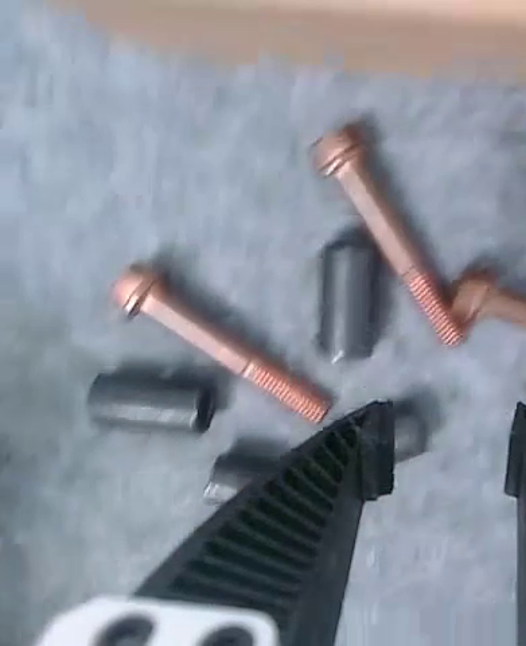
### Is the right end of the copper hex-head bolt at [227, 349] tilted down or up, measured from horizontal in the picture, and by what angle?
down by 34°

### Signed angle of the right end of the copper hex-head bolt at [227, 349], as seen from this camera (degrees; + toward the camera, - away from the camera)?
2

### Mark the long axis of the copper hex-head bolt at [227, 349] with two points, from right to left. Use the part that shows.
[325, 414] and [120, 277]

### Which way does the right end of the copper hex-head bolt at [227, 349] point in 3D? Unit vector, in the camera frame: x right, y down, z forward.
[0.81, 0.59, -0.02]

